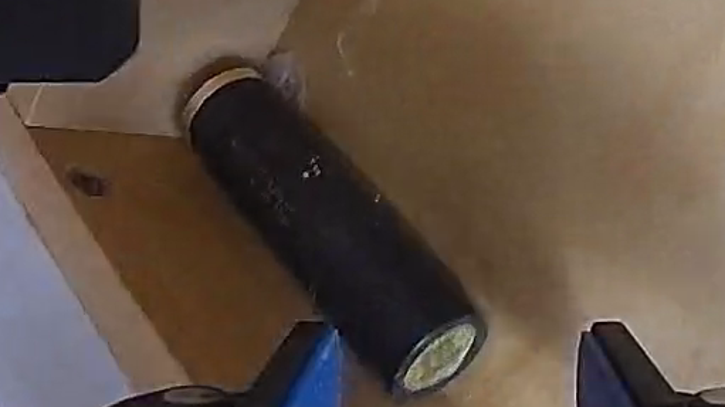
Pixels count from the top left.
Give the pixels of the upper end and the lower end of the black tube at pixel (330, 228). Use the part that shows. (204, 80) and (460, 373)
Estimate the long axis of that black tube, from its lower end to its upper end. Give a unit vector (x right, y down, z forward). (-0.59, -0.65, 0.48)
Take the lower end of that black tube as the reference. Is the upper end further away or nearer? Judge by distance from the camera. Further away
